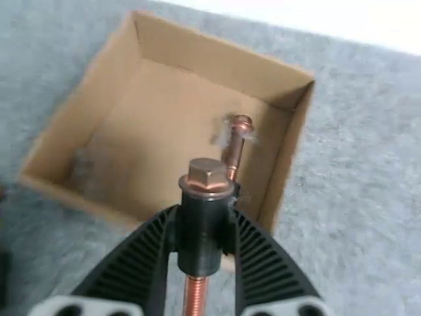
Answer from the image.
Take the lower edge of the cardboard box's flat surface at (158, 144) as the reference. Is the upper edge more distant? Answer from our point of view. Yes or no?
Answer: Yes
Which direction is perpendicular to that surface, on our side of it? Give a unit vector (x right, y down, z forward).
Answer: [0.06, -0.39, -0.92]
